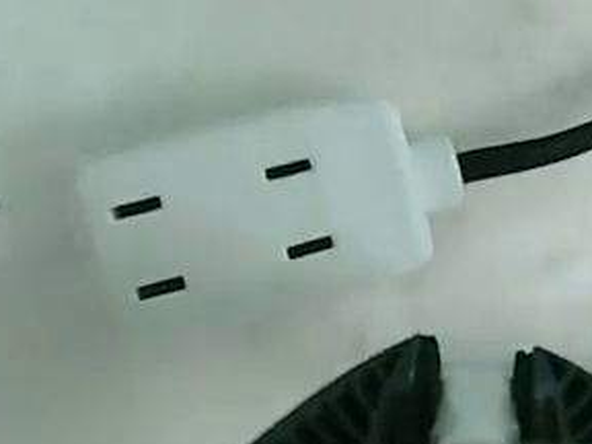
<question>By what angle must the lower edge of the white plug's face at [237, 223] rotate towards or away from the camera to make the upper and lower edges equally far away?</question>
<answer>0°.</answer>
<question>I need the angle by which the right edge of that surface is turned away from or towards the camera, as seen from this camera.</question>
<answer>Towards the camera by 5°.</answer>
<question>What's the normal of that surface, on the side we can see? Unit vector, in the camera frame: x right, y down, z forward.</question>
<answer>[-0.02, -0.01, -1.00]</answer>
